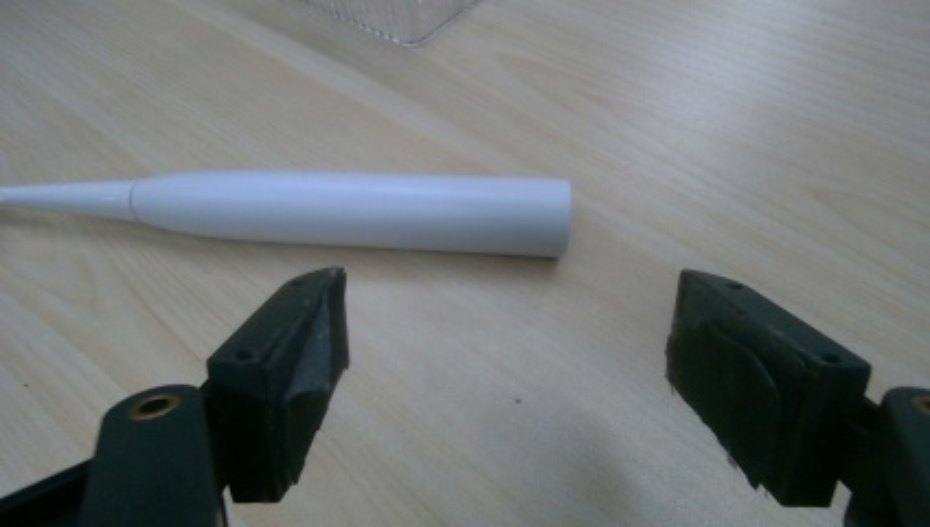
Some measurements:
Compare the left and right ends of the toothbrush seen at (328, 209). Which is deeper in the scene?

Left.

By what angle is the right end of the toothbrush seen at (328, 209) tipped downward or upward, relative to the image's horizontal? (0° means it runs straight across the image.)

2° down.

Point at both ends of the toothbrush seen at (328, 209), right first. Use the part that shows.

(570, 215) and (0, 200)

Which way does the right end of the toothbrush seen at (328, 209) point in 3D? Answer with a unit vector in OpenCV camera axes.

[0.99, 0.04, -0.11]

